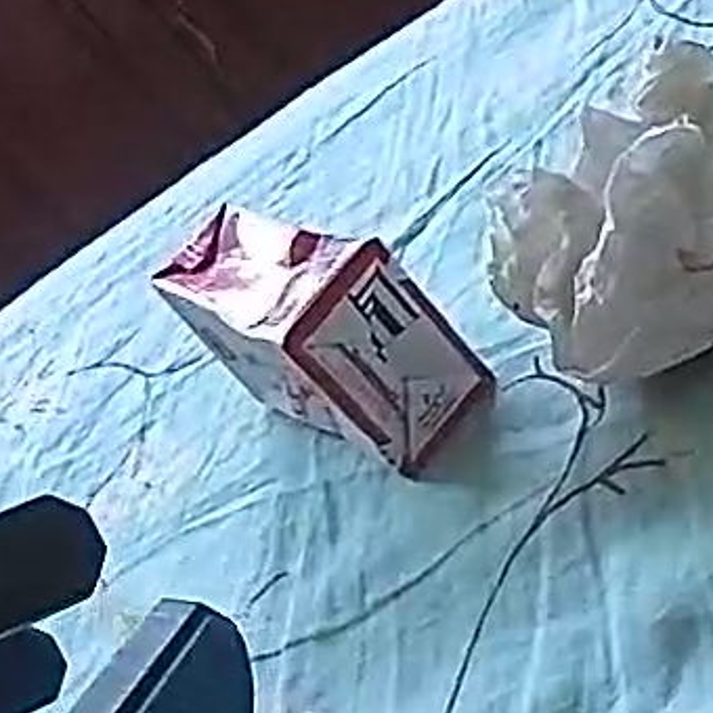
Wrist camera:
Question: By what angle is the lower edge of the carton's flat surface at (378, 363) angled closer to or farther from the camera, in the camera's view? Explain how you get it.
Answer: Normal (right, down, forward): (0.43, 0.17, -0.89)
Result: farther from the camera by 11 degrees

